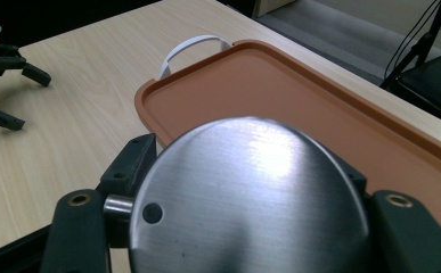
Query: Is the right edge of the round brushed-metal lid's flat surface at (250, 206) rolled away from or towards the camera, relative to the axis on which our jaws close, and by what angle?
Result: towards the camera by 1 degree
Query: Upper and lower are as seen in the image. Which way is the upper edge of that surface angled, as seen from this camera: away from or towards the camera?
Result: away from the camera
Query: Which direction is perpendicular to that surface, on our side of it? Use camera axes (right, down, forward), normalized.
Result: [0.06, -0.43, -0.90]
